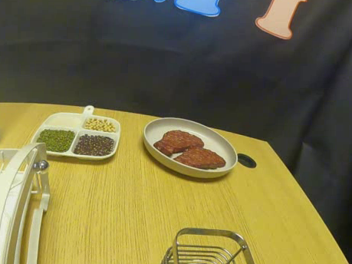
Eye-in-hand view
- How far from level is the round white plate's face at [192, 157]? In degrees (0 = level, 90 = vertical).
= 2°
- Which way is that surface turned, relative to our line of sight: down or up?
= Up
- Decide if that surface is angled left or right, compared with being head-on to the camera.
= Right
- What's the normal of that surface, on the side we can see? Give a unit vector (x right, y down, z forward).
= [0.29, -0.85, -0.45]
